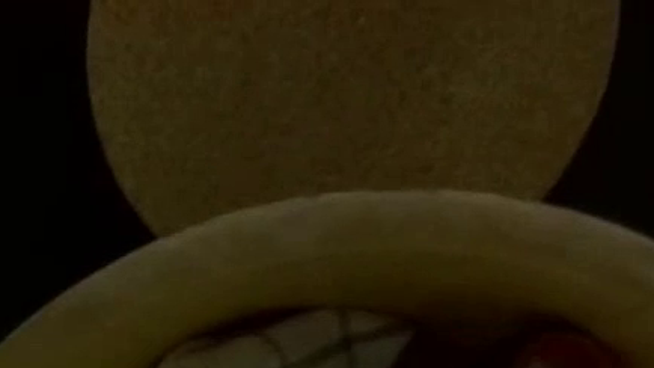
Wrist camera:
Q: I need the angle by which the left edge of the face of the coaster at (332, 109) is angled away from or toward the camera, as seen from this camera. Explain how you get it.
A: Normal (right, down, forward): x=0.09, y=0.15, z=-0.98
Result: 5° toward the camera
